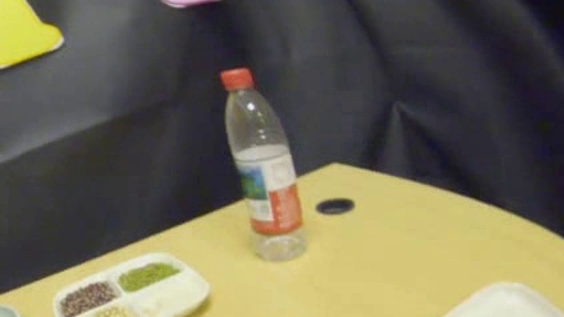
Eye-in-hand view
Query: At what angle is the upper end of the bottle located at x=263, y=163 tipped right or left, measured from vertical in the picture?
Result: 14 degrees left
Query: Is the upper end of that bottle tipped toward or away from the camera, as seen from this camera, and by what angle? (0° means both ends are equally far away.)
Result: 6 degrees toward the camera
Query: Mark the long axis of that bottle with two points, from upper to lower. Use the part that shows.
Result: x=232, y=68 and x=281, y=260
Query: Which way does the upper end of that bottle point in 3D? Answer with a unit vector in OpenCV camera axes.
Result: (-0.18, -0.98, -0.09)
